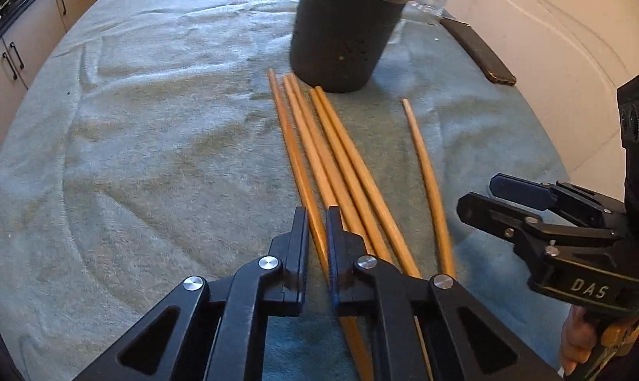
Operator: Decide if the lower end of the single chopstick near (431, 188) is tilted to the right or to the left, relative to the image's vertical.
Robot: right
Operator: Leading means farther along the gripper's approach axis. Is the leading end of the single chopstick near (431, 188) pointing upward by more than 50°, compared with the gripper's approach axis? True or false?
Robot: false
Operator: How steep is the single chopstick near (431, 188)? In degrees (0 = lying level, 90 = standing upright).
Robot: 1°
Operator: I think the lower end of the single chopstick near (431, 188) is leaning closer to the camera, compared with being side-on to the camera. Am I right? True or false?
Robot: true
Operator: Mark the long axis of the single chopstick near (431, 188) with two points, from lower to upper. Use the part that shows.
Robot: (448, 279) and (404, 98)
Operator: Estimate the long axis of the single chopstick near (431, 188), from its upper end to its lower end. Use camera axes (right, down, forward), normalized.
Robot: [0.03, 0.91, -0.41]
